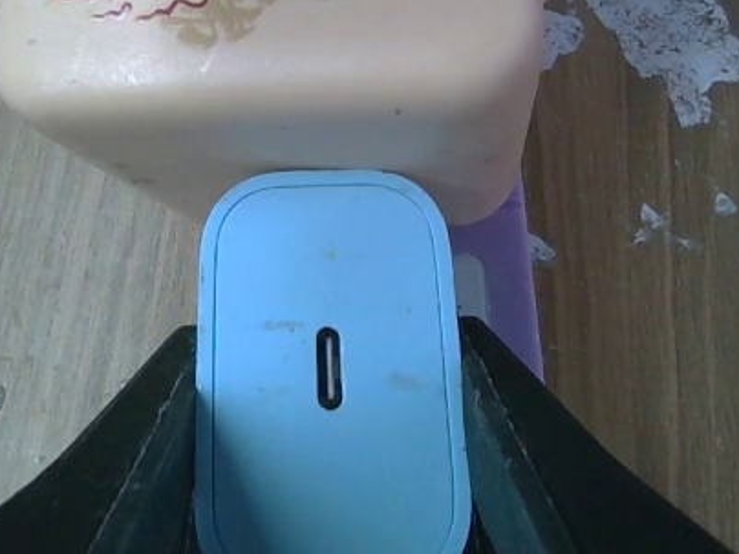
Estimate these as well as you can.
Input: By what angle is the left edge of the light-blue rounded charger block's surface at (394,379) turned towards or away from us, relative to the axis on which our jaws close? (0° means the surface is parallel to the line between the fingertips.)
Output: 0°
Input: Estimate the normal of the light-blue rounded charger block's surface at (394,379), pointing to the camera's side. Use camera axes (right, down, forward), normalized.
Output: x=0.06, y=-0.12, z=-0.99
